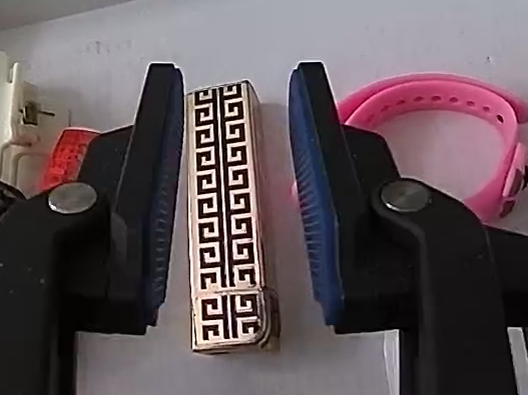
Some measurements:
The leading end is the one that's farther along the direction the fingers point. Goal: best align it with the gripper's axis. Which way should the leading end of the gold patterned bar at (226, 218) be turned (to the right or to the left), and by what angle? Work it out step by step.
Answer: Ends: upper (217, 82); lower (235, 352)
Axis, lower to upper (right, down, forward): x=-0.09, y=-0.94, z=0.33
Fingers: x=-0.05, y=-0.65, z=0.76
Result: Turn it 4° to the right
